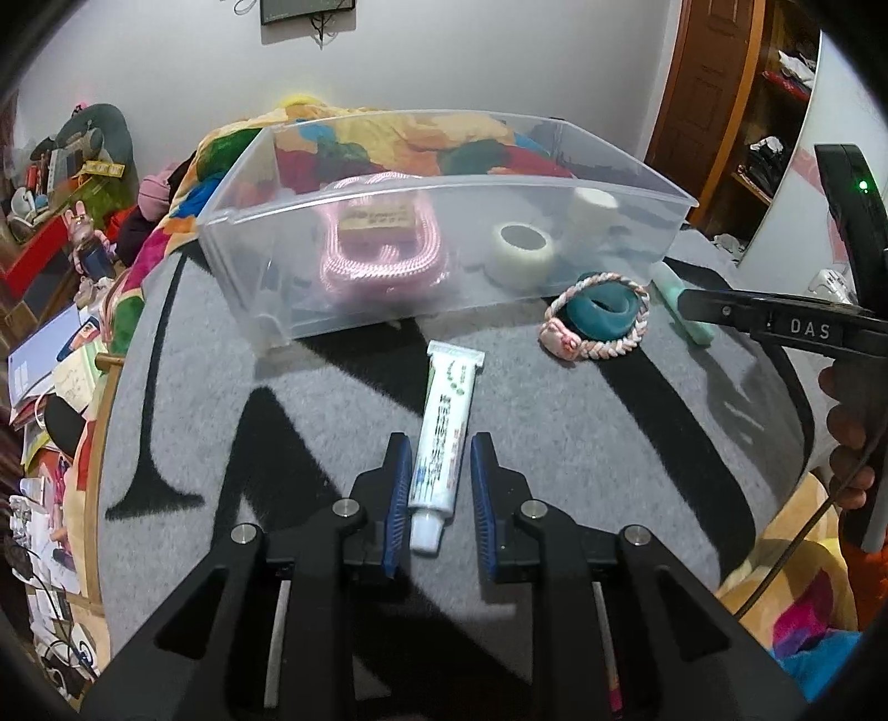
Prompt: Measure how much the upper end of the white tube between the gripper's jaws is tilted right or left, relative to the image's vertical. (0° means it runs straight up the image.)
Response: 9° right

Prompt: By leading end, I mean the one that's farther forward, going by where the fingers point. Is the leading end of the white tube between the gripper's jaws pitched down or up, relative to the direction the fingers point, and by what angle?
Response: 41° up

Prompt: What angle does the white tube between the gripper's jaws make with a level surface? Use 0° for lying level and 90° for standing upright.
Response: 4°

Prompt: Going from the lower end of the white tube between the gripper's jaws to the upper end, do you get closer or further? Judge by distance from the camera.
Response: Further

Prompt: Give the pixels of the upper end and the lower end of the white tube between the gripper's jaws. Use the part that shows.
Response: (455, 344) and (423, 555)

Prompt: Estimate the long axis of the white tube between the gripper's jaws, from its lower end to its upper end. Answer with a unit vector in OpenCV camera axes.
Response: [0.14, -0.83, 0.55]

